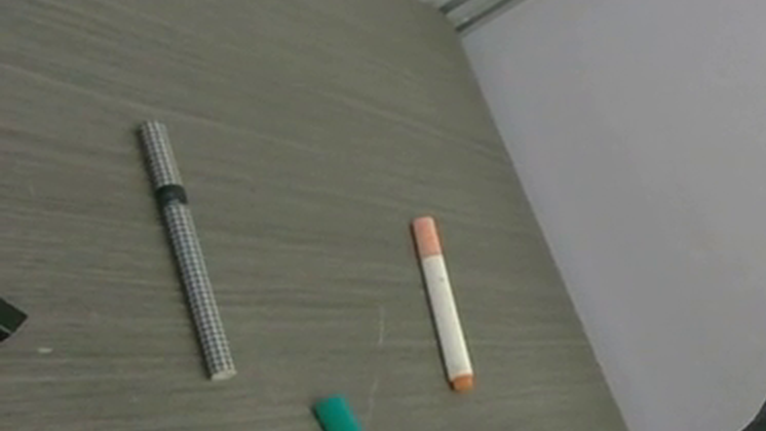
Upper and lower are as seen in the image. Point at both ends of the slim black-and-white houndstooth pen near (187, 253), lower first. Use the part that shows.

(224, 379) and (150, 121)

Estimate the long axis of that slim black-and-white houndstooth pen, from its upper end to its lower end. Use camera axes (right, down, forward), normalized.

(0.25, 0.87, -0.43)

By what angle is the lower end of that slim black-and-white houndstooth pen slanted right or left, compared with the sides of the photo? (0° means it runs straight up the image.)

16 degrees right

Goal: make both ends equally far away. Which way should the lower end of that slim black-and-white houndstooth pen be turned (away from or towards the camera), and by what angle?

turn it 26 degrees away from the camera

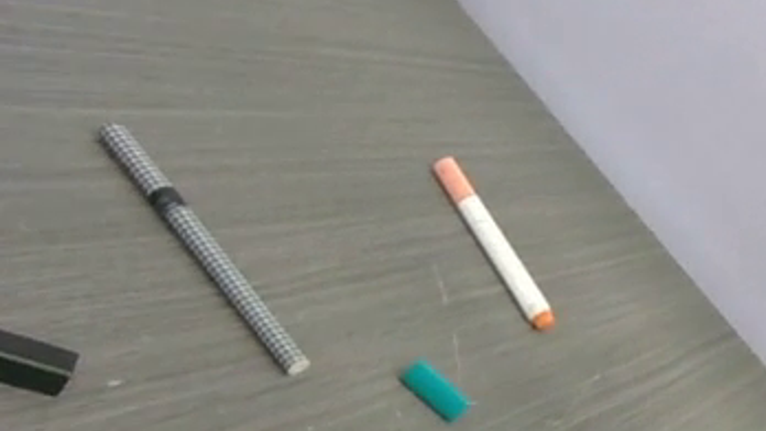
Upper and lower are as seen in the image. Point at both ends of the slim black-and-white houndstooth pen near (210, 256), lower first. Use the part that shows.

(301, 371) and (106, 125)

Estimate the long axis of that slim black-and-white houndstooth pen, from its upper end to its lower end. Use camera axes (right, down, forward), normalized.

(0.51, 0.74, -0.44)

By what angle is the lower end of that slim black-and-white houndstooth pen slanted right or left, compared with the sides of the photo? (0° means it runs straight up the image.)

38 degrees right

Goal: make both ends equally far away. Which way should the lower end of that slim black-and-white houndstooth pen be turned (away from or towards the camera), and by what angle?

turn it 29 degrees away from the camera

